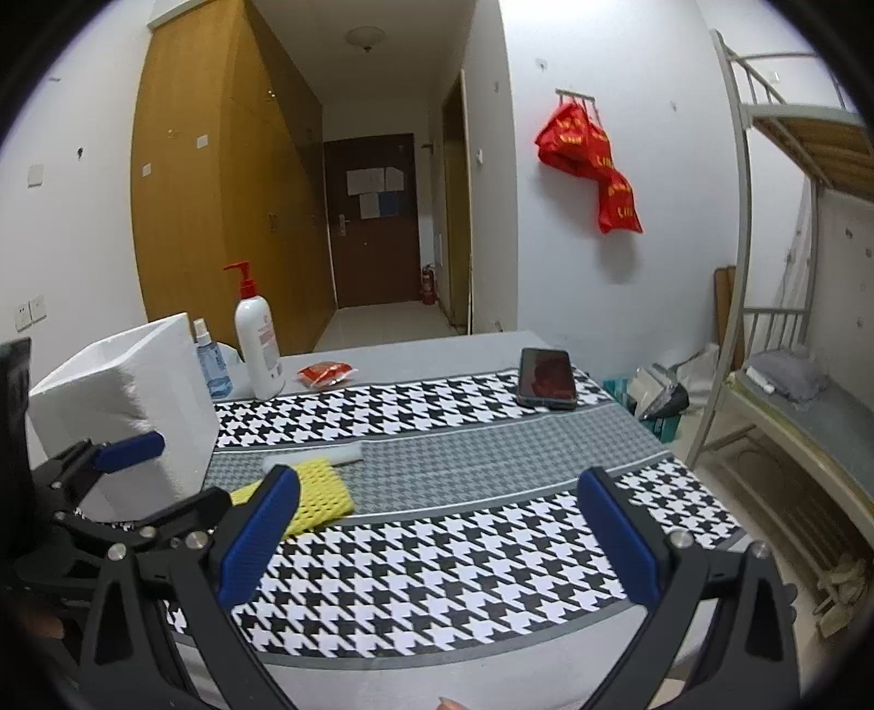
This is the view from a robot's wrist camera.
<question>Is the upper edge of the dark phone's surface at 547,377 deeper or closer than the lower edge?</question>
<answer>Deeper.</answer>
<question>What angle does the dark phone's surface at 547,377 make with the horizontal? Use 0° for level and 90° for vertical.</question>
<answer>1°.</answer>
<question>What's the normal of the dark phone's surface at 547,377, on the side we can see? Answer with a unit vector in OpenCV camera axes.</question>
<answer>(-0.07, -0.91, -0.40)</answer>
